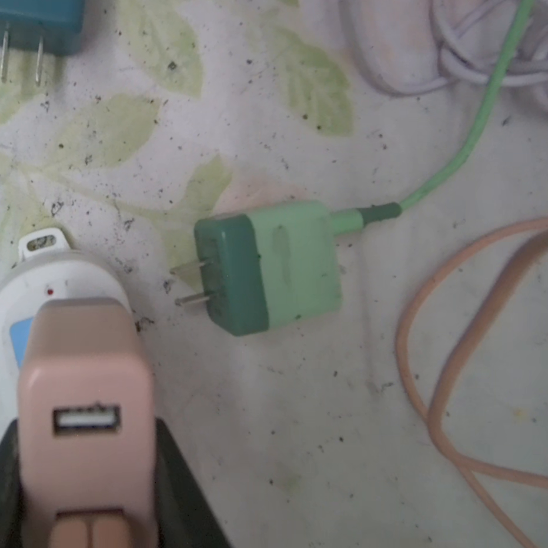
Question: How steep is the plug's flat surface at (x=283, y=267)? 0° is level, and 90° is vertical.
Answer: 2°

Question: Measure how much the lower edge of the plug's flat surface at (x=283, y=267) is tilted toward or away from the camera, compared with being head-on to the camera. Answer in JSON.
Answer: {"direction": "away", "degrees": 8}

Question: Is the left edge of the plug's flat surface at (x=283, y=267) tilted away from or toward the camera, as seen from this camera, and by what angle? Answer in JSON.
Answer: {"direction": "toward", "degrees": 33}

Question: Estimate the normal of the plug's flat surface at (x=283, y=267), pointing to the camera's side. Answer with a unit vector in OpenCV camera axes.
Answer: [0.53, 0.13, -0.84]

